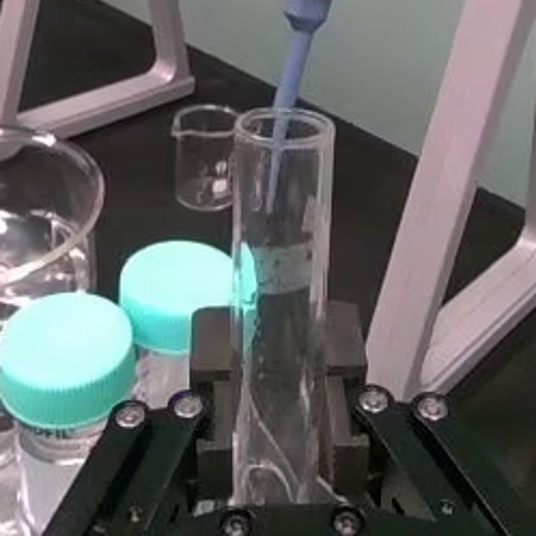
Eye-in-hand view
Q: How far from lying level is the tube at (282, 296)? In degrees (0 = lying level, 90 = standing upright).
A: 76°
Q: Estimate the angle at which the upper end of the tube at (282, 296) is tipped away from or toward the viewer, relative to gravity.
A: away by 14°
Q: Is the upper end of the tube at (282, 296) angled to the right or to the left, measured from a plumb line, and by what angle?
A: left by 2°
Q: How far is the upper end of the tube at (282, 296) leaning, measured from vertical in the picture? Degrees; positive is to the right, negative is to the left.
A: 3
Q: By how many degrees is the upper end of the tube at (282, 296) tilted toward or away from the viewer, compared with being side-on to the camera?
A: toward by 26°
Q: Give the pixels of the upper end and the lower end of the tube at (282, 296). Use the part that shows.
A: (292, 110) and (270, 505)
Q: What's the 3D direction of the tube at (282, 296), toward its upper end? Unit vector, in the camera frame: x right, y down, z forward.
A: (0.06, -0.92, -0.40)
